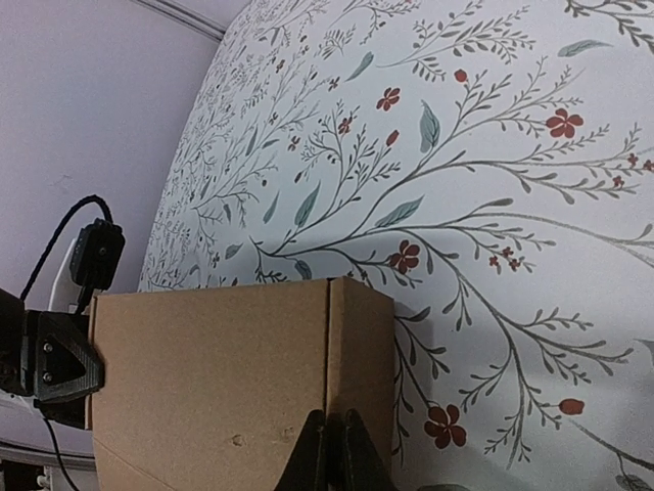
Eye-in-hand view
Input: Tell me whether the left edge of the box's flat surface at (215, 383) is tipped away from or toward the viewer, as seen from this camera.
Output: away
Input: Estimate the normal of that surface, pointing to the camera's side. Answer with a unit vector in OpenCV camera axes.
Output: [-0.49, -0.26, -0.84]
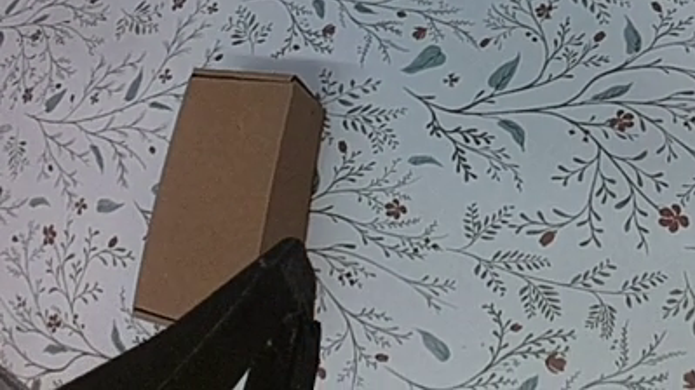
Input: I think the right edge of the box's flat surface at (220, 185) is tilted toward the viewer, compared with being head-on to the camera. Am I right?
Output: yep
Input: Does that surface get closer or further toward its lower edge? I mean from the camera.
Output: closer
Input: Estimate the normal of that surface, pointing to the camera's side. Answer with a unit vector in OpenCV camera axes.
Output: [-0.37, -0.28, -0.89]
